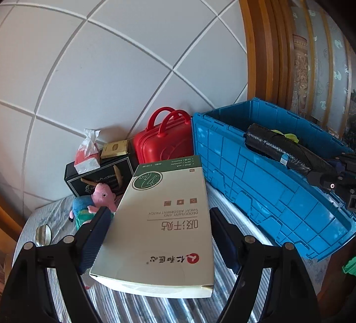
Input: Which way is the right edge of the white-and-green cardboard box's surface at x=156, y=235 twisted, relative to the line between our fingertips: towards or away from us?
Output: Towards
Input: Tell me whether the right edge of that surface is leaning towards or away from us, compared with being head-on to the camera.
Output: Towards
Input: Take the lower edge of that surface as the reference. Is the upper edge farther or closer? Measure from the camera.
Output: Farther
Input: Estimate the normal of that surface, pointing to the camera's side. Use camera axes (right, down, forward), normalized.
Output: [-0.19, -0.86, -0.48]
